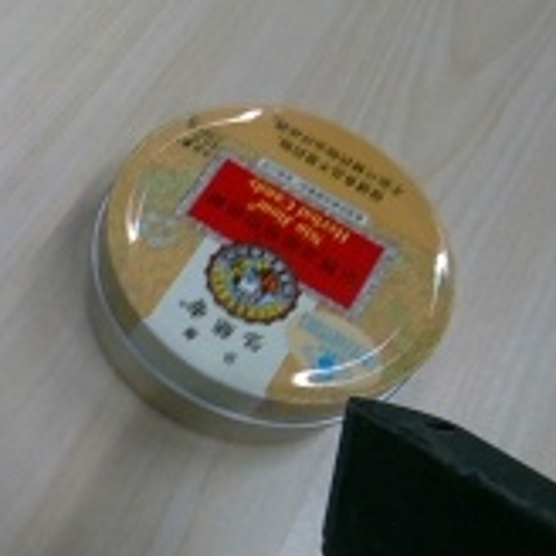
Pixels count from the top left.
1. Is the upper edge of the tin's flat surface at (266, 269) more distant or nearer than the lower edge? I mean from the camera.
More distant
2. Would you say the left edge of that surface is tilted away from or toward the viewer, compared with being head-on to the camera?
Toward the viewer
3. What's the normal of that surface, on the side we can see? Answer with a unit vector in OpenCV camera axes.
x=0.39, y=-0.51, z=-0.77
